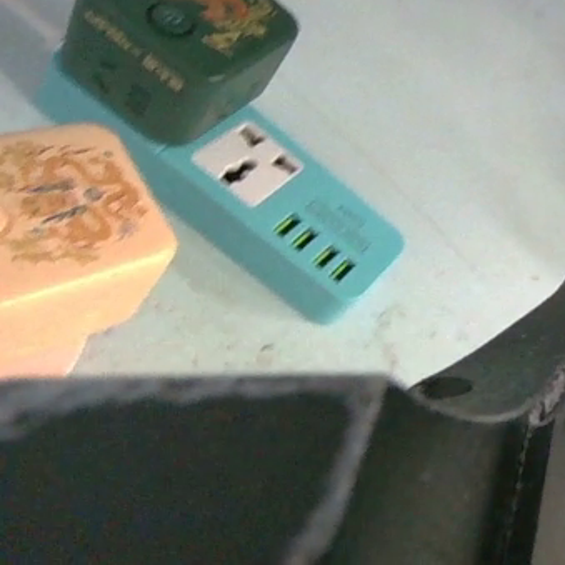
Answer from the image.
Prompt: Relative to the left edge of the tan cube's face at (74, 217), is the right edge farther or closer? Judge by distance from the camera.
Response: farther

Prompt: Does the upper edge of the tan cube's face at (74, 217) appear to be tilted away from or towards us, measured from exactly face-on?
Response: away

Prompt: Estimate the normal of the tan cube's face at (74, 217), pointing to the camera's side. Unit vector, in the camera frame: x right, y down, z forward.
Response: x=0.33, y=-0.39, z=-0.86

